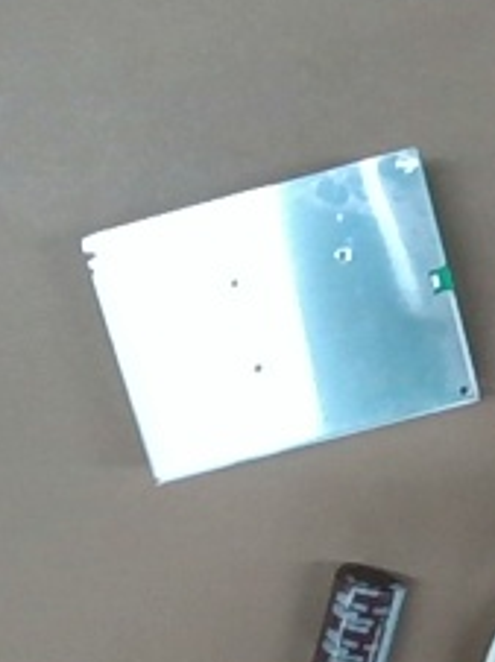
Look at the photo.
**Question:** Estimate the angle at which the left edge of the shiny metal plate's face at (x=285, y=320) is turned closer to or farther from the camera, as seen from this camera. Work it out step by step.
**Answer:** Normal (right, down, forward): (-0.10, 0.12, -0.99)
Result: Farther by 4 degrees

